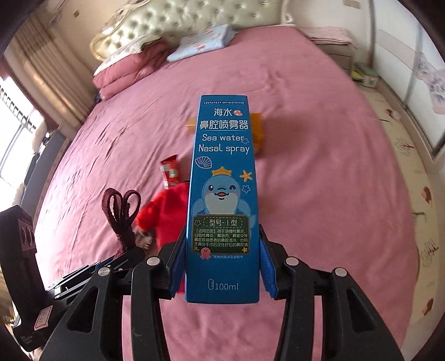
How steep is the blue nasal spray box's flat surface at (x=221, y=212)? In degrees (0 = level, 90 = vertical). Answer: 18°
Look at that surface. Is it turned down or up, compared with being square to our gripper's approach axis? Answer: up
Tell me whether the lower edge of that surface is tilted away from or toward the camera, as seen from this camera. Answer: toward the camera
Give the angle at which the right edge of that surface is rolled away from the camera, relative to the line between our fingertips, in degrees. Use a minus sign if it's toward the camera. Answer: -2
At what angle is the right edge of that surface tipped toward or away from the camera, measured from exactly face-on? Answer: 2° toward the camera
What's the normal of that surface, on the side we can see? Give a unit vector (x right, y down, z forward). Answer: (-0.02, -0.39, -0.92)
